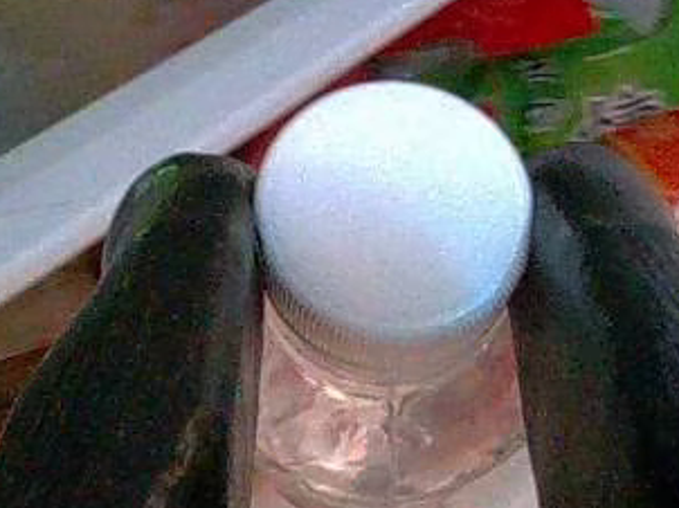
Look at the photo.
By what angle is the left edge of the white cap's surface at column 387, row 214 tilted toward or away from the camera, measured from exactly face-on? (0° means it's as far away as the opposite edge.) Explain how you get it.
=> Normal (right, down, forward): (-0.06, -0.31, -0.95)
Result: 1 degree away
